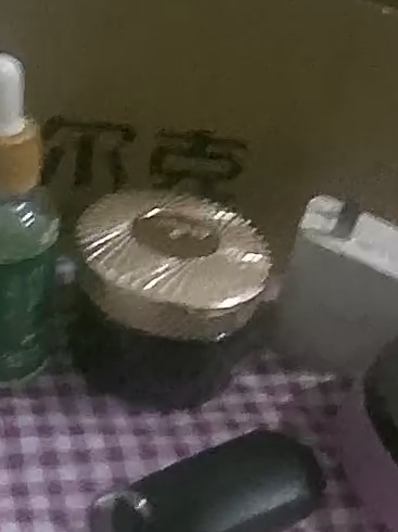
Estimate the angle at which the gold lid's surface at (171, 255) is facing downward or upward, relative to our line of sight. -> 47° up
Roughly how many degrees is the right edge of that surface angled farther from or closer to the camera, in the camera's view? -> 8° farther
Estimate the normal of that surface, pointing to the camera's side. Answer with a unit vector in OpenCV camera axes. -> [0.12, -0.72, -0.68]
